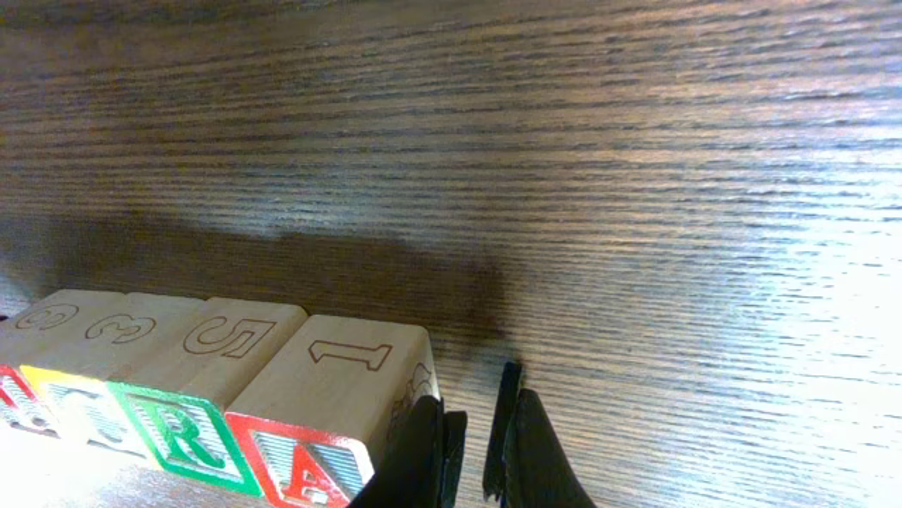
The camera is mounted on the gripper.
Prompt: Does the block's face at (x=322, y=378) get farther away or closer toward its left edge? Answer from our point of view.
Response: Farther away.

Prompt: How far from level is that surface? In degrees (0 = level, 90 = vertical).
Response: 89°.

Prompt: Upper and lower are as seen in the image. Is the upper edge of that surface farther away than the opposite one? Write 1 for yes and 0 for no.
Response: 1

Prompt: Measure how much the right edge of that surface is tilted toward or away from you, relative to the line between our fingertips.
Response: Toward by 6°.

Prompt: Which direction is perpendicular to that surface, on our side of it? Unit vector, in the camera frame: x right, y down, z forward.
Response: (-0.10, -0.86, -0.51)

